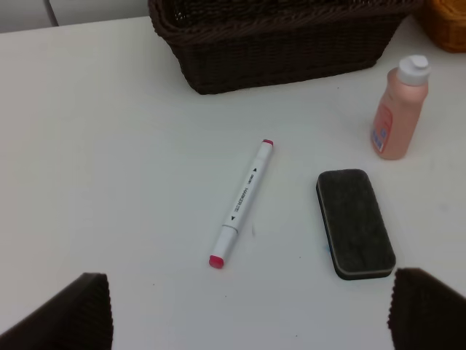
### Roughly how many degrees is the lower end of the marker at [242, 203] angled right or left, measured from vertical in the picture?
left by 24 degrees

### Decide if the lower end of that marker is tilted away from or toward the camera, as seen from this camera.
toward the camera

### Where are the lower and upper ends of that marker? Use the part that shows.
[214, 267] and [270, 140]

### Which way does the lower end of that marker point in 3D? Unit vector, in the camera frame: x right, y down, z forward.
(-0.36, 0.75, -0.55)

